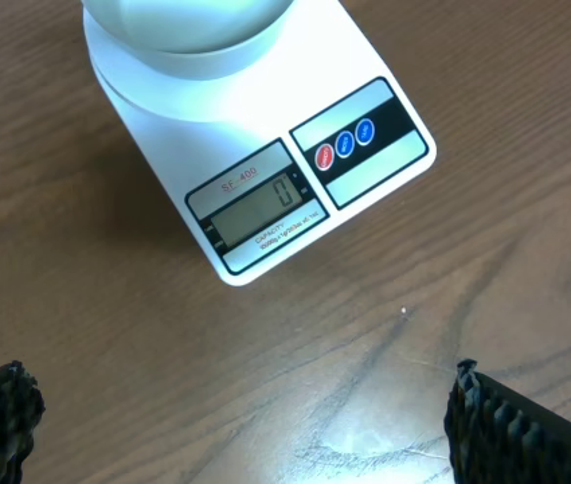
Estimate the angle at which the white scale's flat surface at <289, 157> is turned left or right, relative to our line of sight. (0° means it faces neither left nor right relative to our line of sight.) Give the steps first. Normal (right, down, forward): [0.12, -0.06, -0.99]
Result: 7 degrees right.
